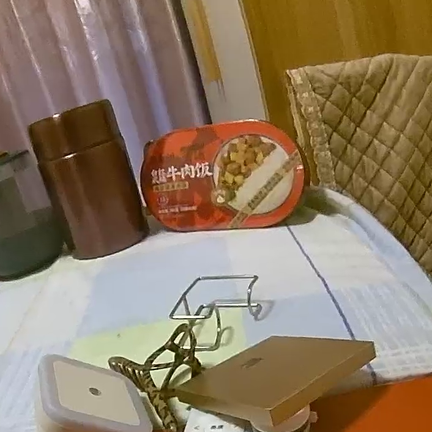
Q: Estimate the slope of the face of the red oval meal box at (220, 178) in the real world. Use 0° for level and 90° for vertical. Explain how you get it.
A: Normal (right, down, forward): [-0.39, 0.07, -0.92]
Up: [-0.19, -0.94, -0.30]
Result: 74 degrees
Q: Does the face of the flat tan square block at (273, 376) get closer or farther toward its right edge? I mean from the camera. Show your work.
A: Normal (right, down, forward): [-0.33, -0.95, -0.01]
Result: closer
